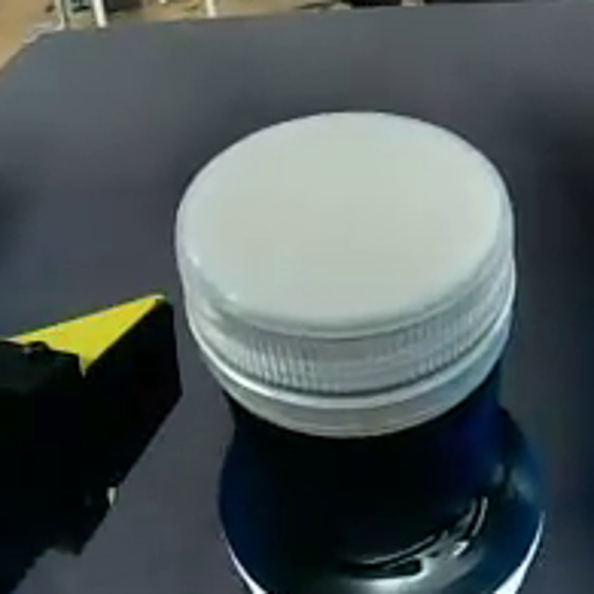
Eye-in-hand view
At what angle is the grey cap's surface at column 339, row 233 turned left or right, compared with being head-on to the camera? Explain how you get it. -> Normal (right, down, forward): (-0.17, -0.59, -0.79)
Result: 9° left.
